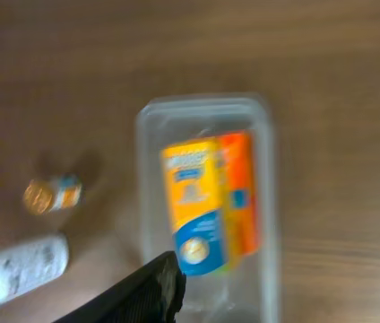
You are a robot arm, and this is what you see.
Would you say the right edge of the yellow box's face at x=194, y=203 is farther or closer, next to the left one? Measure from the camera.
Closer

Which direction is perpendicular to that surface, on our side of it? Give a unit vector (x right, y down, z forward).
(-0.46, 0.04, -0.89)

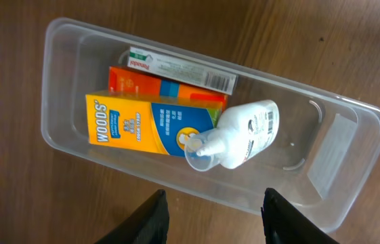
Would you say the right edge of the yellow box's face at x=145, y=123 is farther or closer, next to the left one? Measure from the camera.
Closer

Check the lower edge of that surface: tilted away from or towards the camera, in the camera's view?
Away

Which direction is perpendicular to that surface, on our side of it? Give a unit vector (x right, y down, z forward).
(-0.24, 0.24, -0.94)

